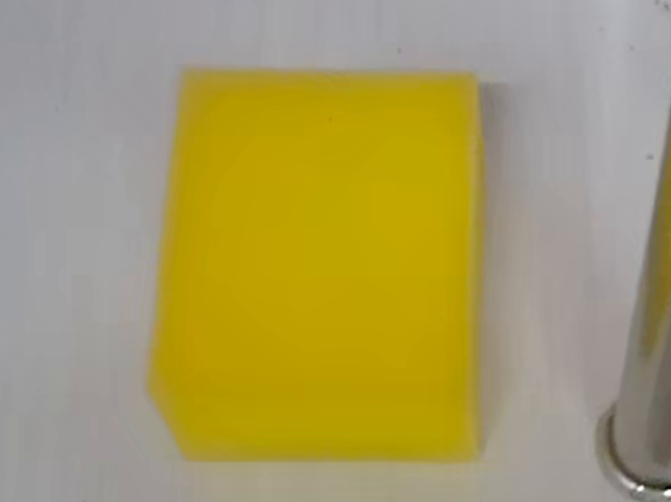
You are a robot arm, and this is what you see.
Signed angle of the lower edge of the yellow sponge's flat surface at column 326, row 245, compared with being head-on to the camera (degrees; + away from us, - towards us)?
-42
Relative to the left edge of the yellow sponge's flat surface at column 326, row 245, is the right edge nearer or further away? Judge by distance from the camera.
nearer
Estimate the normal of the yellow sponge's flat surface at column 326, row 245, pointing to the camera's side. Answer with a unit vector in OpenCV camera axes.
(-0.18, -0.65, -0.73)
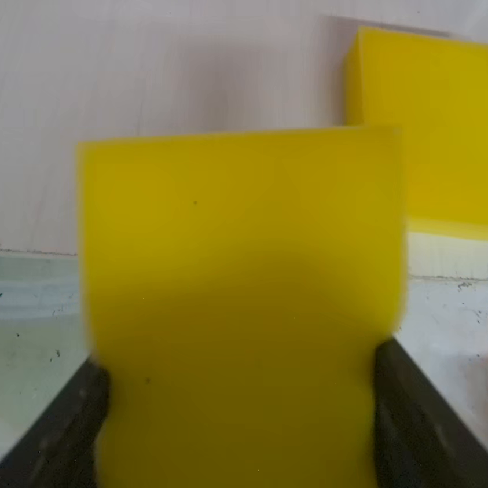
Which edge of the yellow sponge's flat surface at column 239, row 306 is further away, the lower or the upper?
lower
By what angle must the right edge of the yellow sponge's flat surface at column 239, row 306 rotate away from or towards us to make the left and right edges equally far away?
turn it towards us by 3 degrees
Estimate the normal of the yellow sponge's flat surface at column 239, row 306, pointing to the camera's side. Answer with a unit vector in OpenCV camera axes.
(0.06, 0.18, -0.98)
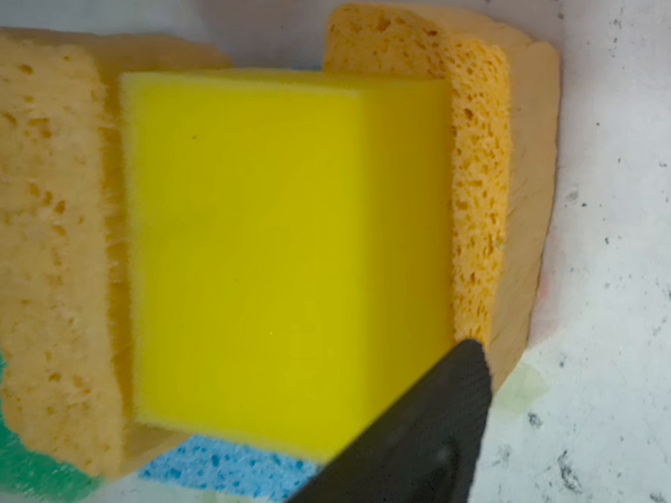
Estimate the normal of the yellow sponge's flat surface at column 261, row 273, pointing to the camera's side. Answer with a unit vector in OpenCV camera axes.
(-0.70, 0.31, -0.65)
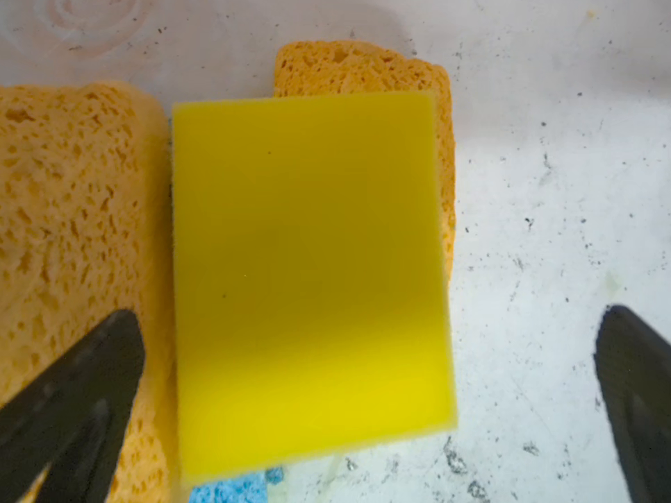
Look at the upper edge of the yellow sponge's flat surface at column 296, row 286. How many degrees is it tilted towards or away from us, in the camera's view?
towards by 17 degrees
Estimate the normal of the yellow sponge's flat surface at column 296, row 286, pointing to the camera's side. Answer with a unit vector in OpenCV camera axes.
(0.15, 0.24, -0.96)
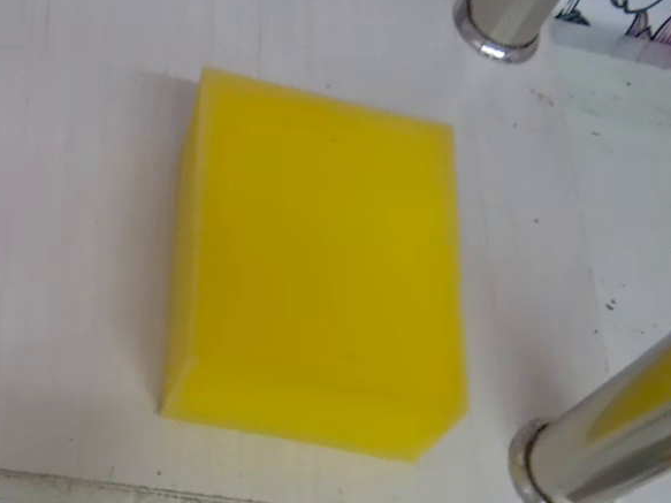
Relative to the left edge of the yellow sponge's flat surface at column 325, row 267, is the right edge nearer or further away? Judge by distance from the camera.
further away
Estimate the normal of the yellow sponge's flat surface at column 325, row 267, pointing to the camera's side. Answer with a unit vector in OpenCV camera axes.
(0.38, -0.61, -0.70)
